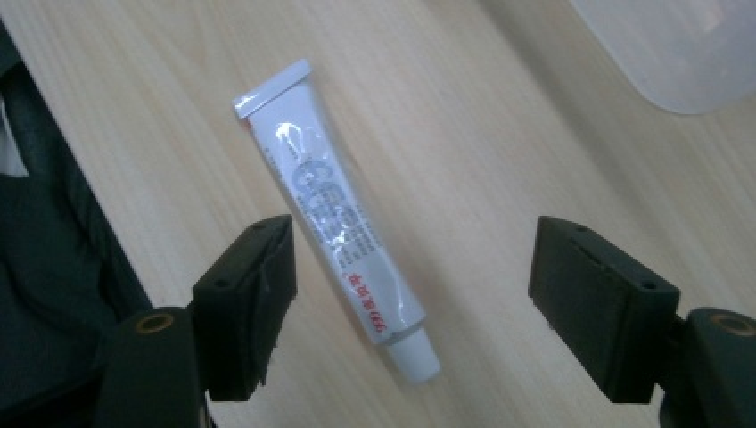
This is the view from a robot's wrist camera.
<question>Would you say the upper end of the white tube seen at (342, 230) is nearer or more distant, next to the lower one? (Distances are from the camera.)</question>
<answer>more distant</answer>
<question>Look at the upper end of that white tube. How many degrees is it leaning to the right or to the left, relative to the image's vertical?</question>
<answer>left by 29°</answer>
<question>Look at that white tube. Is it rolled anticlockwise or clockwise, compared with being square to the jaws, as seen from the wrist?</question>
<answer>anticlockwise</answer>
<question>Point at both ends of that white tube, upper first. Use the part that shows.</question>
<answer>(260, 79) and (424, 380)</answer>
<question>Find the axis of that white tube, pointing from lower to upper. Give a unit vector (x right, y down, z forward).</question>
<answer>x=-0.49, y=-0.85, z=0.21</answer>
